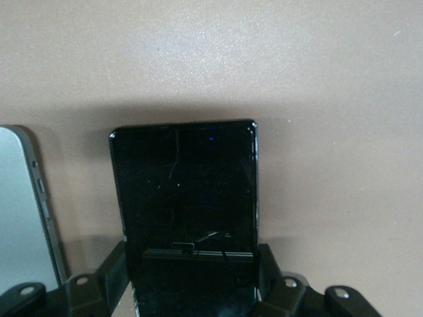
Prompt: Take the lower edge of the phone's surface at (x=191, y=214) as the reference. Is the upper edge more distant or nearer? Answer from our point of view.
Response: nearer

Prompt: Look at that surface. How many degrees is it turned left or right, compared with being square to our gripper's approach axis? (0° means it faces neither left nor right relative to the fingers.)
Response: left by 3 deg

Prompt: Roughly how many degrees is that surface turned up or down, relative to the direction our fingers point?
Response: down by 6 deg

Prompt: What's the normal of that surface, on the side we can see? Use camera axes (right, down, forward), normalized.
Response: (-0.06, 0.22, -0.97)

